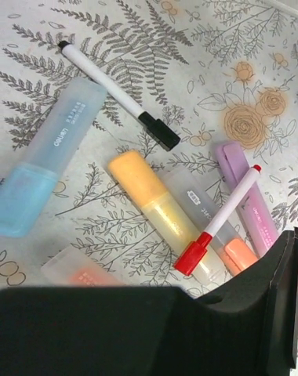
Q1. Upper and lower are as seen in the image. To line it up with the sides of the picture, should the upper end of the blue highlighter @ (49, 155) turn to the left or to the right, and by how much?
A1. turn it 30 degrees to the left

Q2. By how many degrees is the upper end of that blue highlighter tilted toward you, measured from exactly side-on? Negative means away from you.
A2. -14

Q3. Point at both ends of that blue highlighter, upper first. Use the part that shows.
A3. (91, 81) and (2, 236)

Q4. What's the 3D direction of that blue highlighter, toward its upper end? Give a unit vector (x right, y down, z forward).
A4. x=0.34, y=-0.91, z=0.24

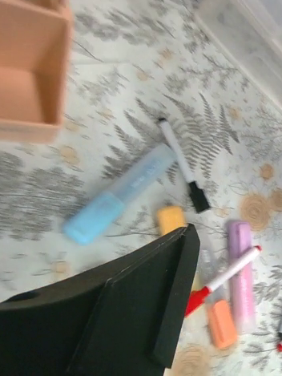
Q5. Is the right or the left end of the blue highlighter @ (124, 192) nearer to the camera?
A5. the left end

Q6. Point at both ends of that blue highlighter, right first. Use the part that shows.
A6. (171, 149) and (72, 239)

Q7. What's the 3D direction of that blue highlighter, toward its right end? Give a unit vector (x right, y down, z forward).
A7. x=0.64, y=-0.65, z=0.41

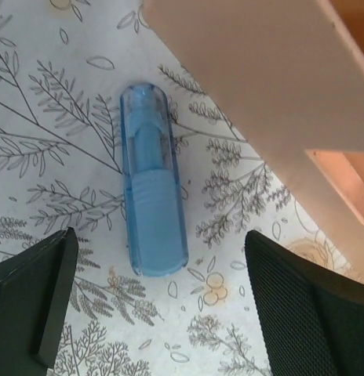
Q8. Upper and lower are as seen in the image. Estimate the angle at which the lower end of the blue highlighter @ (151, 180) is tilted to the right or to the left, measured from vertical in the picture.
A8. 5 degrees to the right

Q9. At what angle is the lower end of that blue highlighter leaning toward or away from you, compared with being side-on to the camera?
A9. 5 degrees away from me

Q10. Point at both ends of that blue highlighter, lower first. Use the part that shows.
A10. (160, 276) and (142, 82)

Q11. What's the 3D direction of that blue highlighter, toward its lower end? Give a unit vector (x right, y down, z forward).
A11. x=0.08, y=0.99, z=0.11

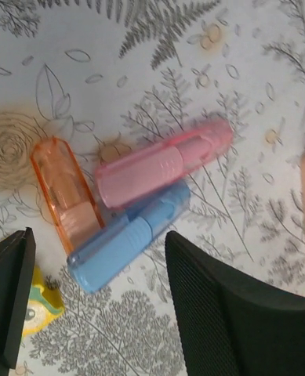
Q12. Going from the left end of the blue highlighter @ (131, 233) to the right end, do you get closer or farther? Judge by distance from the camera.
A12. farther

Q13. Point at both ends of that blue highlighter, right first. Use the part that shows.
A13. (188, 186) and (74, 279)

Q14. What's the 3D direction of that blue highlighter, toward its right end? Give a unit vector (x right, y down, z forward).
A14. x=0.69, y=-0.55, z=0.47

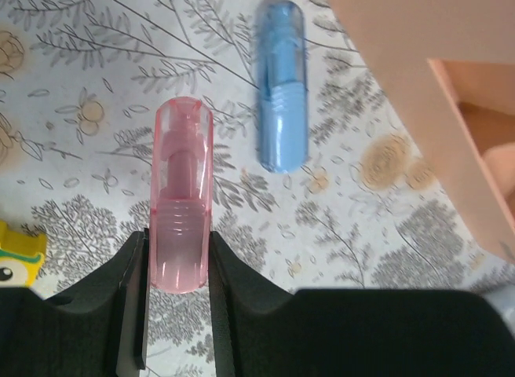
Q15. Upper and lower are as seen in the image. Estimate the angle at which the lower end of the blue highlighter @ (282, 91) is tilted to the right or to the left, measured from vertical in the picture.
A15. 1 degree to the right

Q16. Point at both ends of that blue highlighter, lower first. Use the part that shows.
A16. (283, 172) and (281, 0)

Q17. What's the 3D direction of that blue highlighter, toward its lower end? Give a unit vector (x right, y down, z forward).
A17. x=0.04, y=0.93, z=0.38

